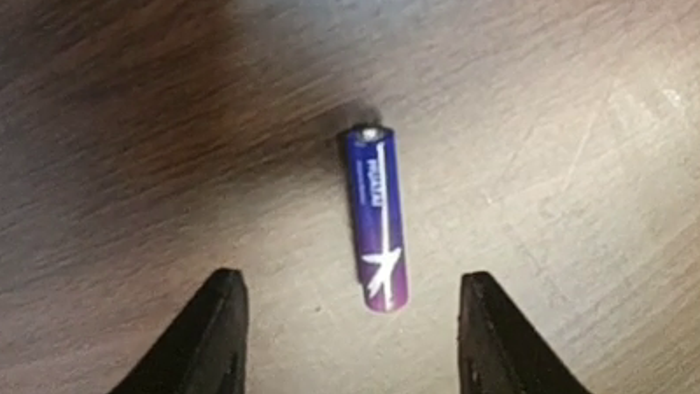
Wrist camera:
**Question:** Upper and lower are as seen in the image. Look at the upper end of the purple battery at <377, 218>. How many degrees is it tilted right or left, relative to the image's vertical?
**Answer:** 5 degrees left.

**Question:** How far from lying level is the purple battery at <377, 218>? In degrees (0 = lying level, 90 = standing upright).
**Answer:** 1 degree.

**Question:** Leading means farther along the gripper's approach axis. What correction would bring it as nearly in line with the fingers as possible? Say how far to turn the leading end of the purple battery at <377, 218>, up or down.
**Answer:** Turn it 71 degrees down.

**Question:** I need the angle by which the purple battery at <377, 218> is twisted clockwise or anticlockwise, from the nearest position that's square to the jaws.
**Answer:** 6 degrees anticlockwise.

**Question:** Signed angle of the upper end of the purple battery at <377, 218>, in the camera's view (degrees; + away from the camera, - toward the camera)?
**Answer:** -29

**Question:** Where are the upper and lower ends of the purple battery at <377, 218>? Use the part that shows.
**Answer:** <368, 125> and <385, 311>

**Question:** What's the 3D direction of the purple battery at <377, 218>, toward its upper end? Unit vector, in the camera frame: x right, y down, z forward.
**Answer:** (-0.09, -0.90, -0.43)

